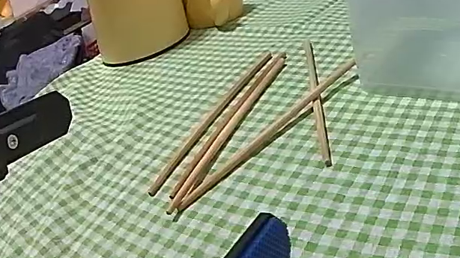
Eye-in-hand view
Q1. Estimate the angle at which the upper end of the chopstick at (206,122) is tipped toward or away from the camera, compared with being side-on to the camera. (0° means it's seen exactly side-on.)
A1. 45° away from the camera

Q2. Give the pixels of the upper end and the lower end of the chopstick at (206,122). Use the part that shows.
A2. (268,53) and (148,194)

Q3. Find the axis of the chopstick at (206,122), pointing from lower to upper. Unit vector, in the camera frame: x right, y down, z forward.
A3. [0.46, -0.55, 0.70]

